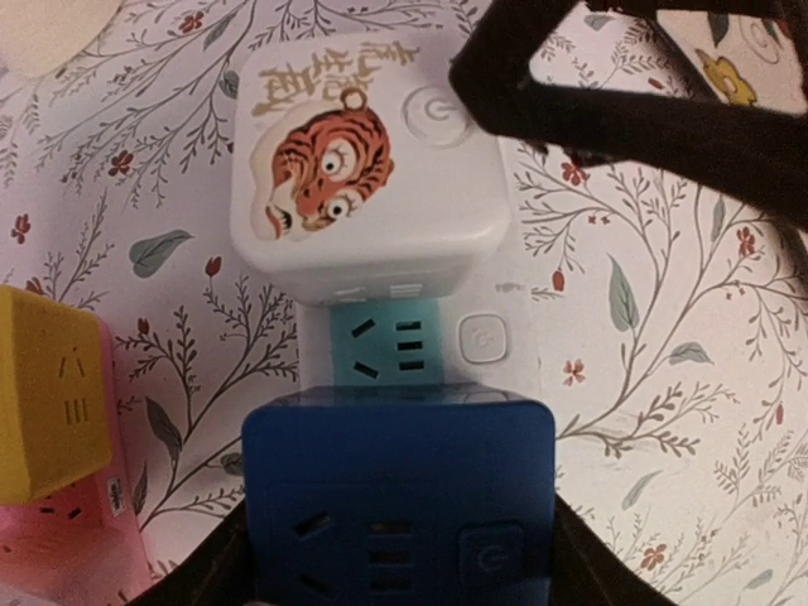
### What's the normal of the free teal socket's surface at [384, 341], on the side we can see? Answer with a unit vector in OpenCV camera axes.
(0.03, -0.13, -0.99)

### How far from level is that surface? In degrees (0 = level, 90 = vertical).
1 deg

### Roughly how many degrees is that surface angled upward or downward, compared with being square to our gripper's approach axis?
34 deg up

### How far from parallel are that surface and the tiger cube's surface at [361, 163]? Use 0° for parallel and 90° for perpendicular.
1 deg

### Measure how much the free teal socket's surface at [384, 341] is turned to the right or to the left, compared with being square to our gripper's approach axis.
2 deg right

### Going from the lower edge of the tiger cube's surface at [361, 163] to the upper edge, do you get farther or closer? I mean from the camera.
farther

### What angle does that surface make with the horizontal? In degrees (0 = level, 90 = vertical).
1 deg

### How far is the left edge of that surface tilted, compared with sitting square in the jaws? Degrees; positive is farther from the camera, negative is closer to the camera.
-1

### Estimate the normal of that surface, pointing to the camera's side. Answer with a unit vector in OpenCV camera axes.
(0.02, -0.14, -0.99)

